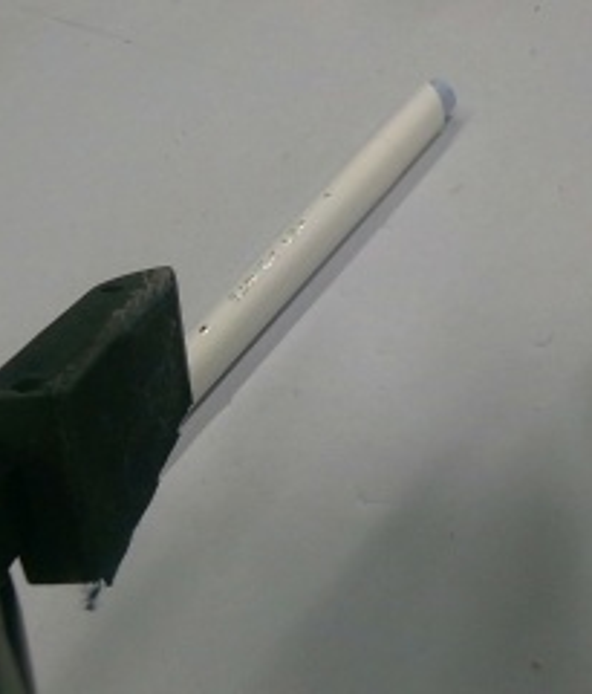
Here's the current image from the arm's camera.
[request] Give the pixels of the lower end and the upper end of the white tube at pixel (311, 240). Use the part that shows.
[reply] (178, 387) and (449, 88)
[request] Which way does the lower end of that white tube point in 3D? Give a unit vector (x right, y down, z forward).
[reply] (-0.63, 0.74, -0.23)
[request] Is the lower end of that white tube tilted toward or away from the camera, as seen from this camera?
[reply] Toward.
